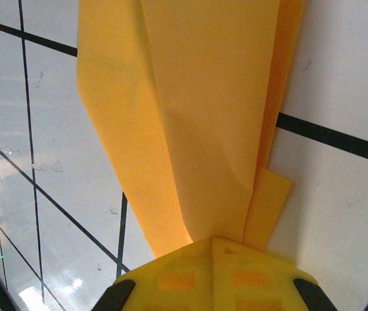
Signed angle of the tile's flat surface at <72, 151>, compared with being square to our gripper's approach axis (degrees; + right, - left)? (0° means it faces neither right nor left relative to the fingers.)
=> -35
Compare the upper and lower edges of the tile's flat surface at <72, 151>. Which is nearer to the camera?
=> upper
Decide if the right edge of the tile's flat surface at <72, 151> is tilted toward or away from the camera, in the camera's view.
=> toward
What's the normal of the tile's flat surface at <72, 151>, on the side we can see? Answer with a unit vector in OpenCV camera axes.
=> [-0.65, 0.21, -0.74]
